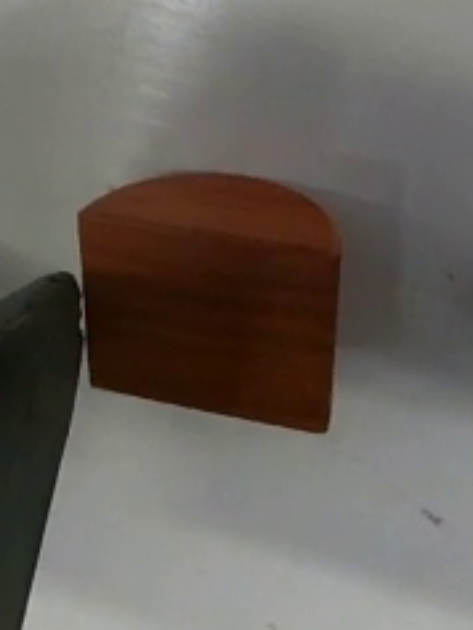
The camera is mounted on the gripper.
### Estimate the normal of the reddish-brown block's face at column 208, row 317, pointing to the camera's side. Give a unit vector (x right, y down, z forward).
[-0.26, 0.53, -0.81]

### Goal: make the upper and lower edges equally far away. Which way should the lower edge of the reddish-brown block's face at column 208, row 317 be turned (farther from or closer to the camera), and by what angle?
turn it 33° closer to the camera

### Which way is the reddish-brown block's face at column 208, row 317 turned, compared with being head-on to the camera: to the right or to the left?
left

